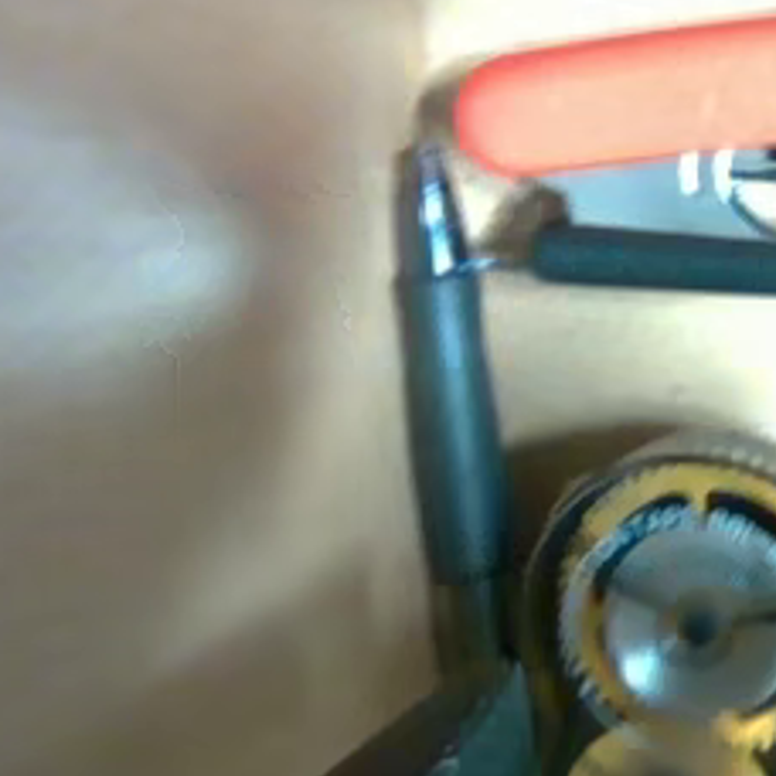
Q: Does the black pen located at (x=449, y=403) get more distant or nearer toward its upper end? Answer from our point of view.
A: Nearer
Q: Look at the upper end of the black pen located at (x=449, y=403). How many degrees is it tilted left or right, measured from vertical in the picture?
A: 6° left
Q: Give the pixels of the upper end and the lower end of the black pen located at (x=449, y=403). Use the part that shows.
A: (x=425, y=144) and (x=476, y=666)
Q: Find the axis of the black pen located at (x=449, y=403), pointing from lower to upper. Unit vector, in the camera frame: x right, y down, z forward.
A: [-0.11, -0.98, -0.16]
